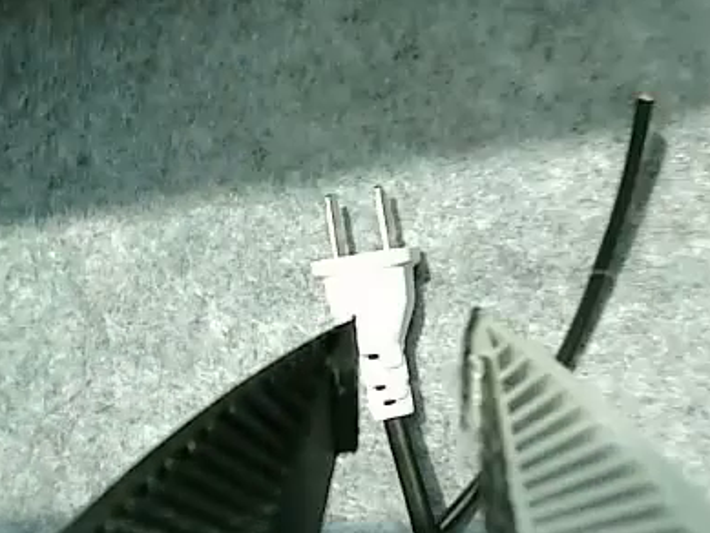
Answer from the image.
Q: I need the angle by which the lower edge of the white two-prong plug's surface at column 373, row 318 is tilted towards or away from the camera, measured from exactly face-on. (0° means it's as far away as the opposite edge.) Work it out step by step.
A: Normal (right, down, forward): [-0.33, 0.02, -0.94]
Result: 5 deg away from the camera
